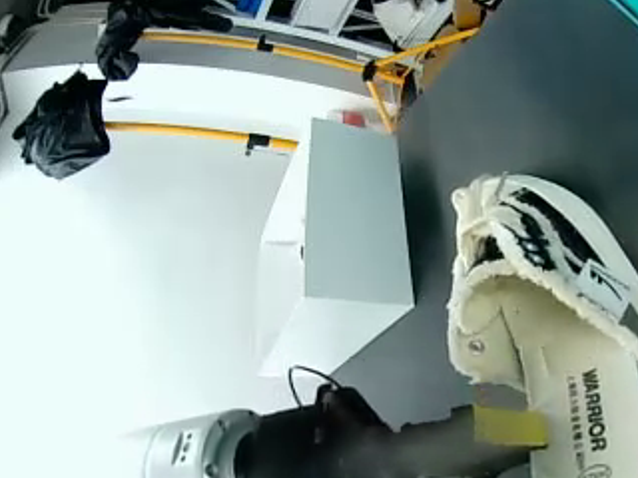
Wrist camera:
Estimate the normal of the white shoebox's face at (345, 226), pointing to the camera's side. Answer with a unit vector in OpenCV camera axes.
x=0.32, y=-0.50, z=-0.80

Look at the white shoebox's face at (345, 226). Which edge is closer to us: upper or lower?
Lower

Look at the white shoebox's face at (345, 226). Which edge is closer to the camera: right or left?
Left

